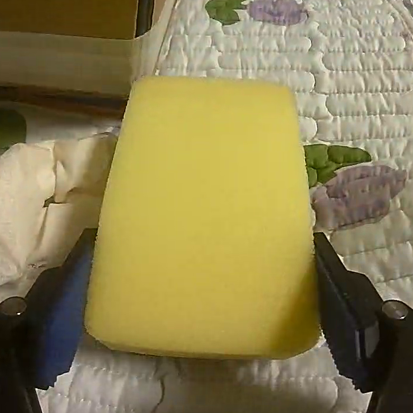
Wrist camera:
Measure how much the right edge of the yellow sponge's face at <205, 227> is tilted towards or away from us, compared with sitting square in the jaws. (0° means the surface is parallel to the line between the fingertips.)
towards us by 3 deg
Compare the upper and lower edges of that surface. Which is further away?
the upper edge
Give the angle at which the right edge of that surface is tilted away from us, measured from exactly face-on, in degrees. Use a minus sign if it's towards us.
-2
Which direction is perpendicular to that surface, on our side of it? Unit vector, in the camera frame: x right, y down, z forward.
[-0.04, -0.45, -0.89]
